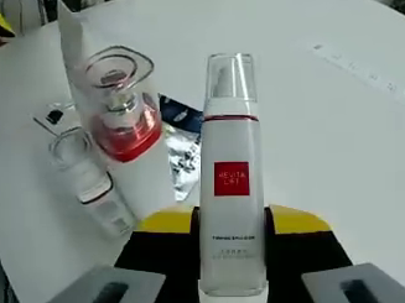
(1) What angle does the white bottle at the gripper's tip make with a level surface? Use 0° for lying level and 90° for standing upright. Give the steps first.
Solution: Ends: lower (x=236, y=295); upper (x=228, y=54)
Axis, upper to lower (right, down, forward): [-0.02, 0.92, -0.38]
Up: [0.00, -0.59, -0.81]
Result: 14°
